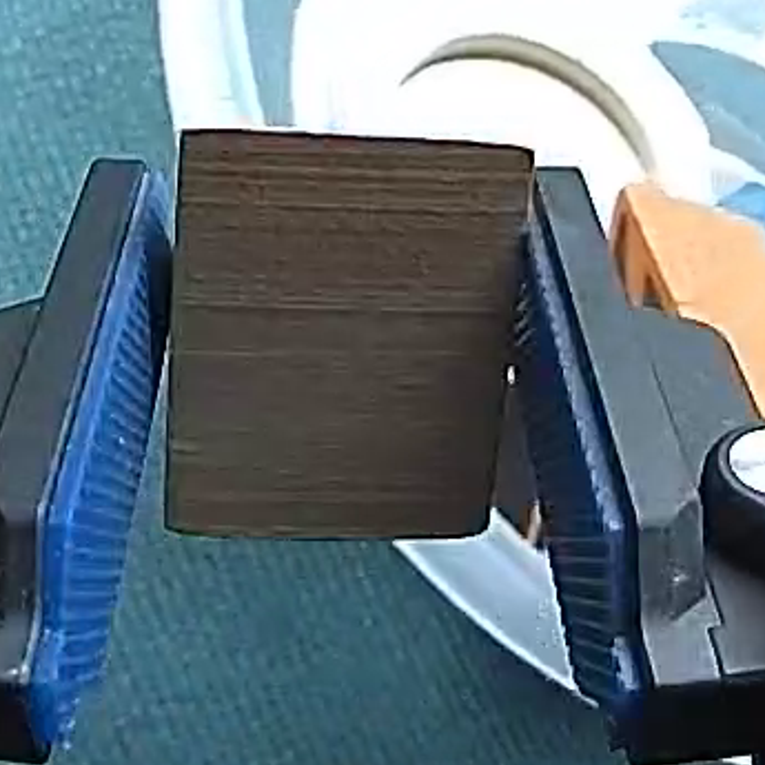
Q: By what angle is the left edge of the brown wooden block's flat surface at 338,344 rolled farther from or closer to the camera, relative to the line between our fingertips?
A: 1 deg closer.
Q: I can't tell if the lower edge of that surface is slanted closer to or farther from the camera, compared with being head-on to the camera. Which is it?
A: Farther.
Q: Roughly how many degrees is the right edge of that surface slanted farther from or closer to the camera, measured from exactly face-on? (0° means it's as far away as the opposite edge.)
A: 2 deg farther.
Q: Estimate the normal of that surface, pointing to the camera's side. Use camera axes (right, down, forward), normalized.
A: [0.07, 0.45, -0.89]
